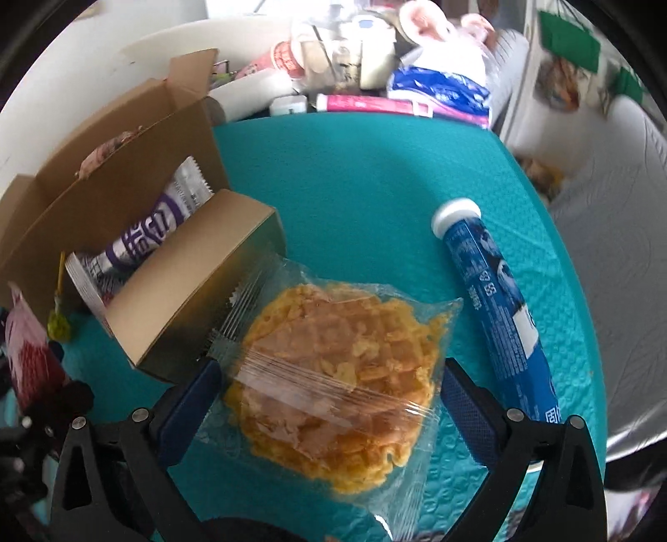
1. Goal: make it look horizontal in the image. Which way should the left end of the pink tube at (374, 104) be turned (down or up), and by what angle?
turn it down by 4 degrees
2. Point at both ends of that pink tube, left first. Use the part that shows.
(316, 103) and (432, 111)
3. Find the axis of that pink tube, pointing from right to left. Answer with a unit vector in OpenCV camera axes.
[-0.99, -0.09, 0.12]
